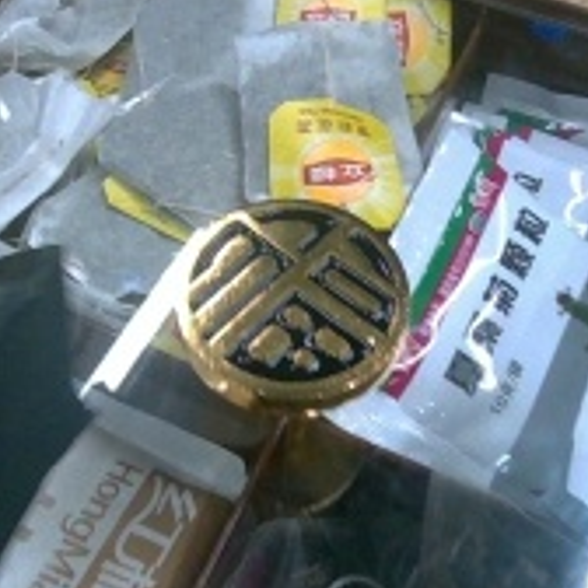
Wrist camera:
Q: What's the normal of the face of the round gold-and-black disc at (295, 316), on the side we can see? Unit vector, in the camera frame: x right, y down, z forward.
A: (0.01, -0.49, -0.87)
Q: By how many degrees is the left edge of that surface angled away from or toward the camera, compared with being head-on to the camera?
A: 1° toward the camera
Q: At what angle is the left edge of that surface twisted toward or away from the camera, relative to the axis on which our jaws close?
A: 1° toward the camera
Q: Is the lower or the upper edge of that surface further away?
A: The upper edge
